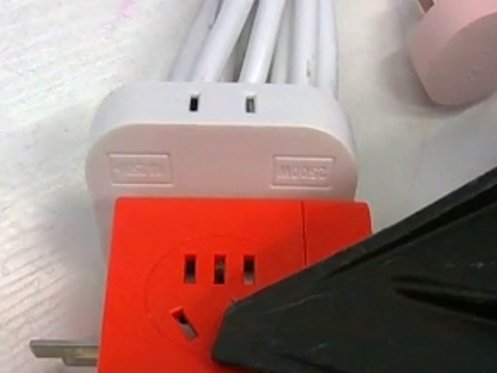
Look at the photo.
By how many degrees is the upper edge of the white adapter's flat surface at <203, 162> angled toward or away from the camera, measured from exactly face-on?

26 deg toward

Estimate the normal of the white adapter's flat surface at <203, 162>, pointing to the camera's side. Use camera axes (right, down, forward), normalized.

[0.01, 0.47, -0.88]

